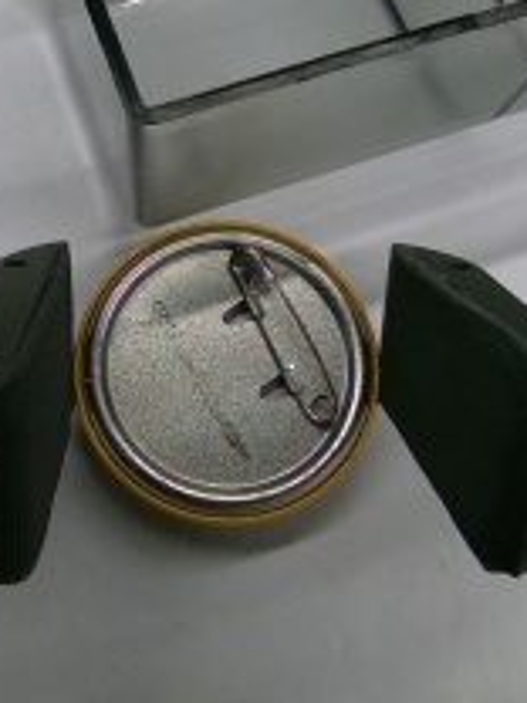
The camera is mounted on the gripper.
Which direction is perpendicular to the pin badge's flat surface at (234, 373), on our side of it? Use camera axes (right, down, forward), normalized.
(0.13, -0.17, -0.98)

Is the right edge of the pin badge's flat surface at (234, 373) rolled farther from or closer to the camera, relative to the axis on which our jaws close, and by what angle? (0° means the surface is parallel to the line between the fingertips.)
farther by 1°

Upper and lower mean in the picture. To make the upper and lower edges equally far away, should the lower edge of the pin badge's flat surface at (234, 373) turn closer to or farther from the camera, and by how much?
turn it farther from the camera by 8°

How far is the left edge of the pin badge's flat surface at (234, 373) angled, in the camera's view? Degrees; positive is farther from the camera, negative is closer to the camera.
-5

